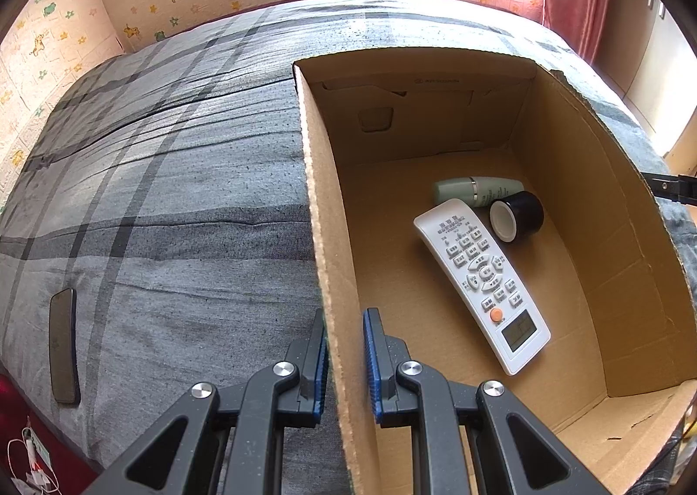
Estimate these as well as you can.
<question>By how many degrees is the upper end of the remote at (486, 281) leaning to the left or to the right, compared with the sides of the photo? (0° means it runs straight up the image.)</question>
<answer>33 degrees left</answer>
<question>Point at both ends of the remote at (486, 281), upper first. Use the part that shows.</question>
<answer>(431, 204) and (533, 362)</answer>
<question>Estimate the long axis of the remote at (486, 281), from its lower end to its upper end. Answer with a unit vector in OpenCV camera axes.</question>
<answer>(-0.50, -0.80, 0.34)</answer>
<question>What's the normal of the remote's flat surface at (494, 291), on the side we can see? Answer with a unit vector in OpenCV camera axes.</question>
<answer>(-0.02, -0.38, -0.93)</answer>
